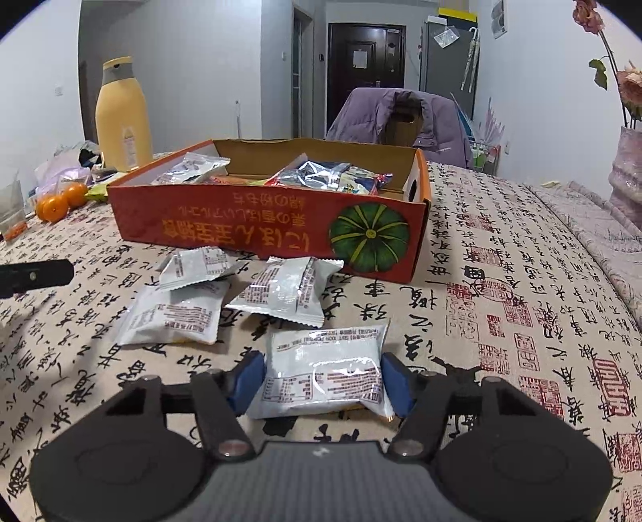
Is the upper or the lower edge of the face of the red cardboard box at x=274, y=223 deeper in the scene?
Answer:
lower
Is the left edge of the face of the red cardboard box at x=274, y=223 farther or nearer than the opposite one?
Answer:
farther
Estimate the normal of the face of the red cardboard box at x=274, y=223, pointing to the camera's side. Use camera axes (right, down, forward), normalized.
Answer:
[-0.27, 0.56, -0.78]
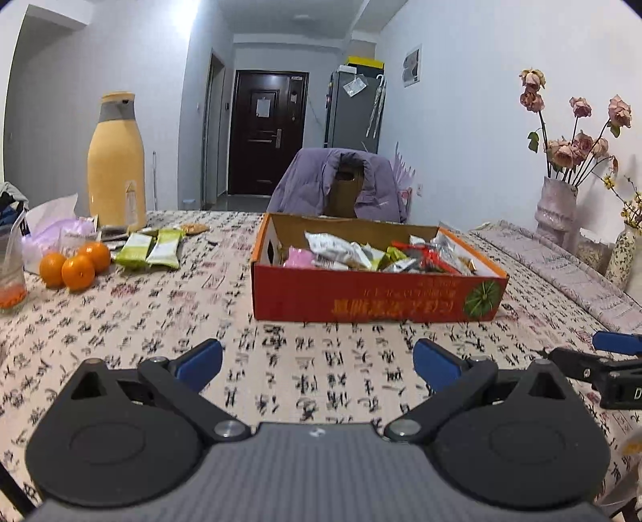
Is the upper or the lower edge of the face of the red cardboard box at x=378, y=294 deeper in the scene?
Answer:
lower
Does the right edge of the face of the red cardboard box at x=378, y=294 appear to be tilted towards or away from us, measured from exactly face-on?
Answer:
away
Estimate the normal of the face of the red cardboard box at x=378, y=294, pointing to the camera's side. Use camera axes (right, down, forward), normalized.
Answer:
[0.09, 0.44, -0.90]
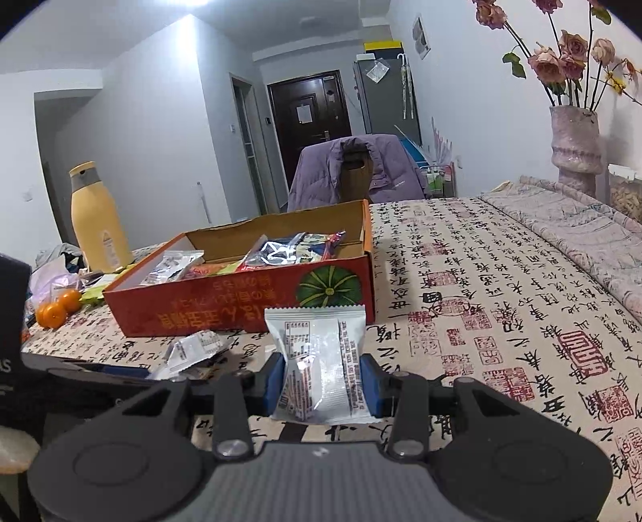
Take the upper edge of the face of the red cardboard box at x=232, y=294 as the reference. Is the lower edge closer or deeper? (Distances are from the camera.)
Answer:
deeper
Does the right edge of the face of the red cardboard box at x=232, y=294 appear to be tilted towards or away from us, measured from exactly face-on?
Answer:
towards
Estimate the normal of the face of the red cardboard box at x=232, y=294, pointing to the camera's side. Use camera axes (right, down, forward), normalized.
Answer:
[-0.11, 0.45, -0.89]
